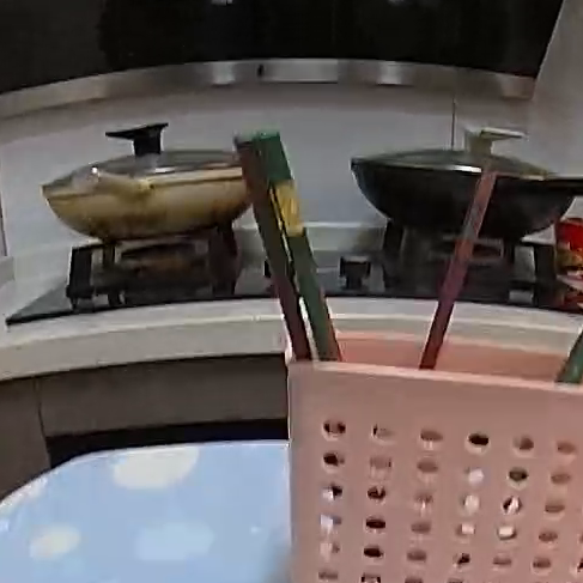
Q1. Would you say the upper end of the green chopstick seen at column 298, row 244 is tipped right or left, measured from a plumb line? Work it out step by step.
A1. Ends: upper column 265, row 130; lower column 329, row 361
Axis, lower to upper (right, down, forward): [-0.24, -0.88, -0.41]
Up: [0.00, -0.98, -0.18]
Result: left

